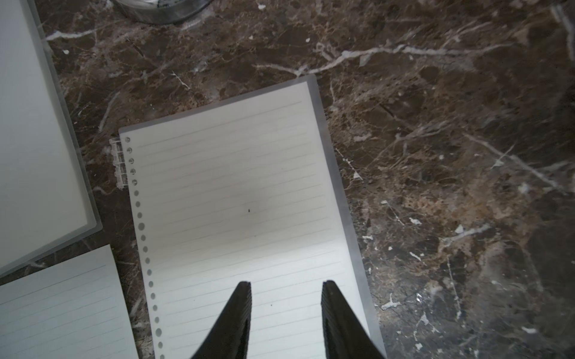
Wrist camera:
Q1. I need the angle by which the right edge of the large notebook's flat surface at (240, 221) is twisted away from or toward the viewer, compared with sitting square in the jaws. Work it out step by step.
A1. Normal (right, down, forward): [-0.06, -0.08, -1.00]
Line between the fingertips: [1.00, 0.00, 0.01]
Result: toward by 4°

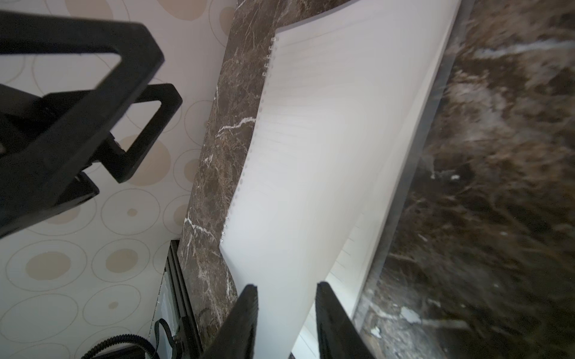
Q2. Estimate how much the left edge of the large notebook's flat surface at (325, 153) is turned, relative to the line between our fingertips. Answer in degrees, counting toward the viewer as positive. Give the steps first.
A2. Normal (right, down, forward): [-0.75, -0.16, -0.64]
Line between the fingertips: [1.00, 0.01, 0.00]
Result: -49

